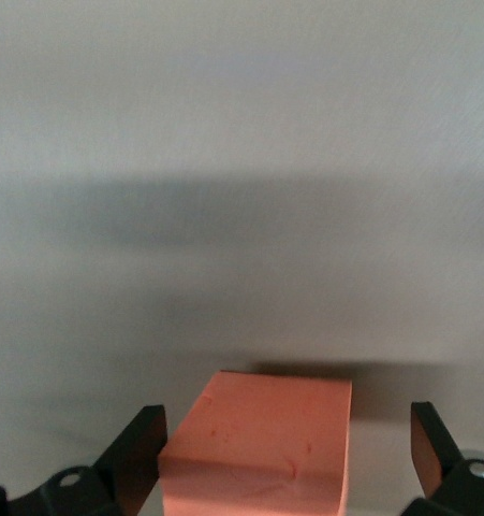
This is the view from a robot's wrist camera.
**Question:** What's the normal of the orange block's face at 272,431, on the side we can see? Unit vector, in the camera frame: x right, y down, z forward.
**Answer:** [-0.01, -0.97, -0.24]

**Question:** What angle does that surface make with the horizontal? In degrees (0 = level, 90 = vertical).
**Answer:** 89 degrees

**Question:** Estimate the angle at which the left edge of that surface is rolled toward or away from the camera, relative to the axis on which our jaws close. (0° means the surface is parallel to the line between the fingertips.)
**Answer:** toward by 3 degrees

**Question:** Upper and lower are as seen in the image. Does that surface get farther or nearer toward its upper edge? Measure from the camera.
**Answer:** farther

